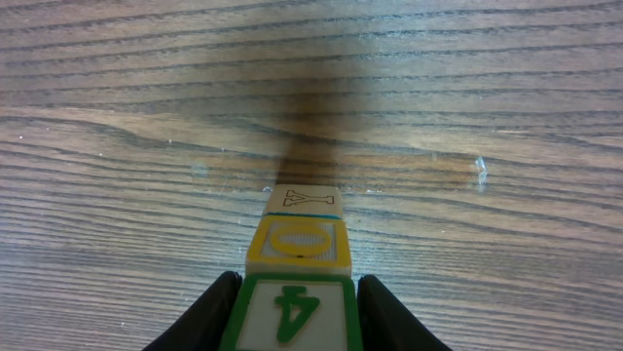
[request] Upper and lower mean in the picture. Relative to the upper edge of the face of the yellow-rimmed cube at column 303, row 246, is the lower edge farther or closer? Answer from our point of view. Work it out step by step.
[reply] Normal (right, down, forward): [0.03, -0.95, -0.32]
Result: Closer.
